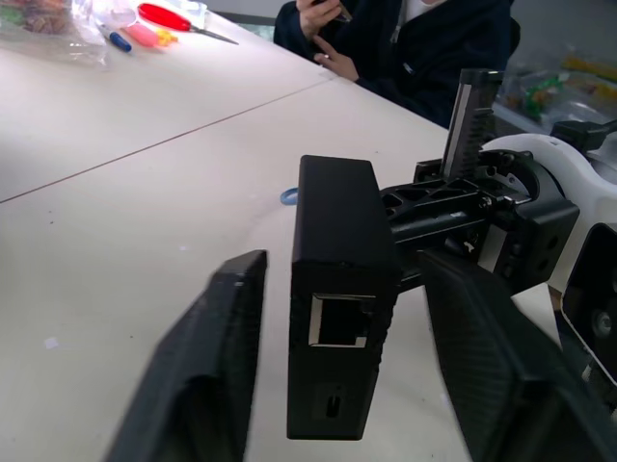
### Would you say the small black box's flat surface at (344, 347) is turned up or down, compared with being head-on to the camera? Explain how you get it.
Normal (right, down, forward): x=0.01, y=0.44, z=-0.90
Result: Down.

